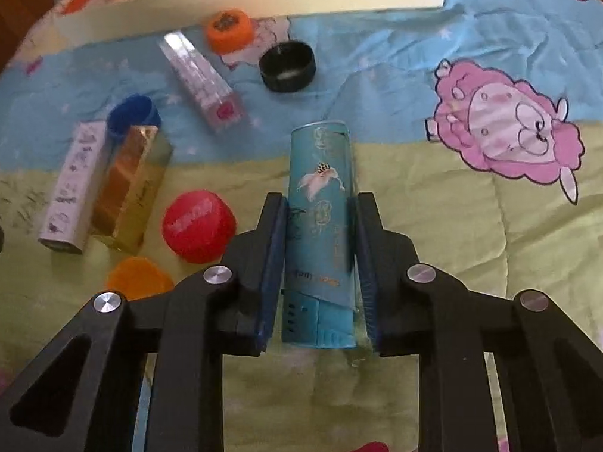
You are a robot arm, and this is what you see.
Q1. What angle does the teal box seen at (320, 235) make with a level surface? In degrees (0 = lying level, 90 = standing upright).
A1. 0 degrees

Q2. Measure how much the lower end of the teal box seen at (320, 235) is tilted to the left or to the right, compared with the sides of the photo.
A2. 1 degree left

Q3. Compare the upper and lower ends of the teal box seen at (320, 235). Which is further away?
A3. upper

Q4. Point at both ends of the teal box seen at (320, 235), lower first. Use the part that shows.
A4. (318, 349) and (321, 121)

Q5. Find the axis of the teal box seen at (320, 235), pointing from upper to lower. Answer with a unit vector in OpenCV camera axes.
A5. (-0.04, 0.92, -0.38)

